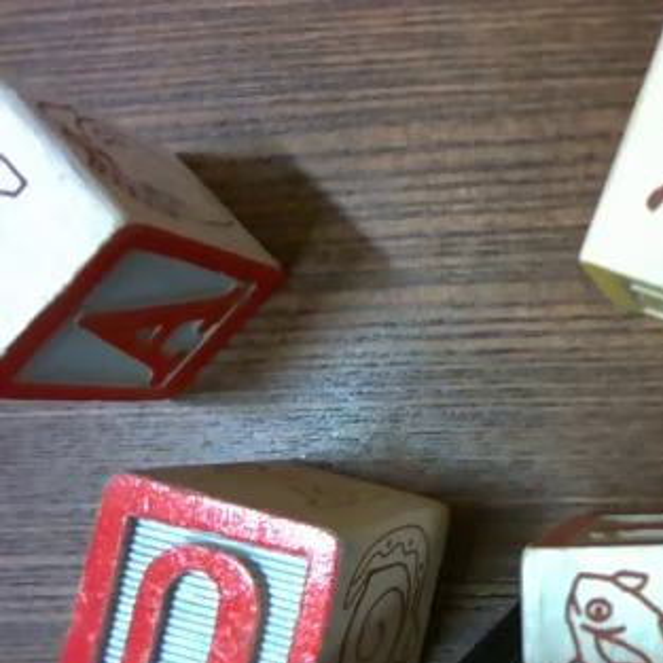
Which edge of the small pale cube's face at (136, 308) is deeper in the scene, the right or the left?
Right.
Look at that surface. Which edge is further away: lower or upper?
Lower.
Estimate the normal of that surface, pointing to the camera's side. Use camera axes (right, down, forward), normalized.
(0.58, 0.66, -0.47)
